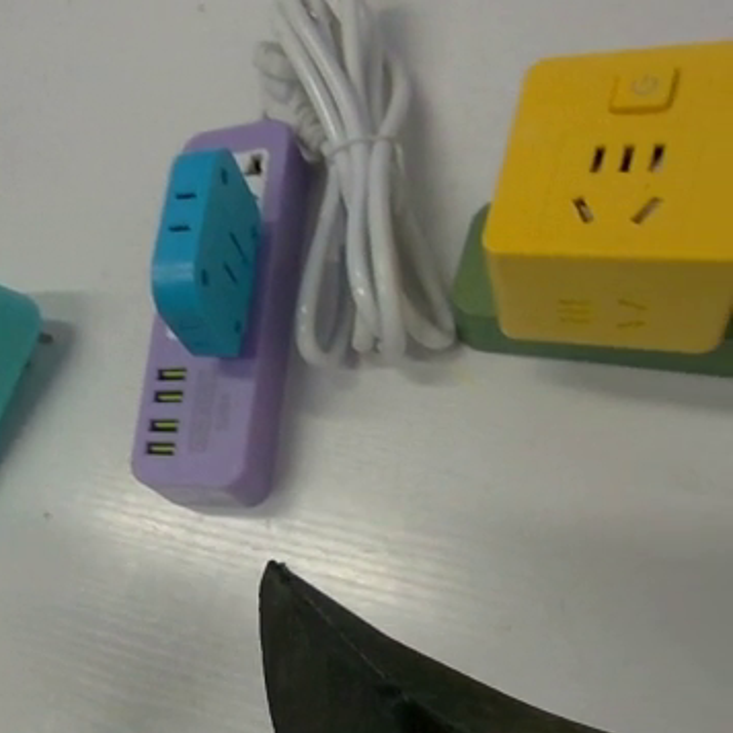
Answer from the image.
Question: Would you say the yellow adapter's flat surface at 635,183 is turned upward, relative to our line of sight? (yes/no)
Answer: Yes.

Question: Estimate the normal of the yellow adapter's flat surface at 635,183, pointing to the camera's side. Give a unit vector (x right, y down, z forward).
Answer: [-0.26, -0.34, -0.90]

